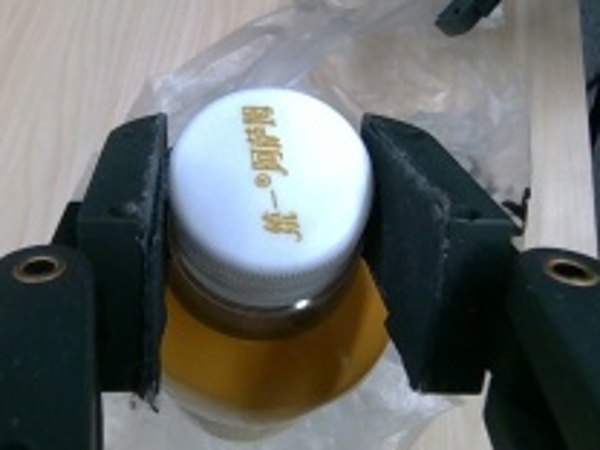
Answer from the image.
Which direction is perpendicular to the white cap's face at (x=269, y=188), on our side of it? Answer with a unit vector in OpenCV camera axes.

(0.14, -0.44, -0.88)

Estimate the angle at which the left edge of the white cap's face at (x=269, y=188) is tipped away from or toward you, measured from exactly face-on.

toward by 6°

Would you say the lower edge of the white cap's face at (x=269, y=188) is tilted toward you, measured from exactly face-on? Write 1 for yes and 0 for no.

1

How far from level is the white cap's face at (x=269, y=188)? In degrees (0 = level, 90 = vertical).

10°

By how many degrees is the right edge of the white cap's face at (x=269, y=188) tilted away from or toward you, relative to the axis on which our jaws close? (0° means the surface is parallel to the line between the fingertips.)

away by 1°

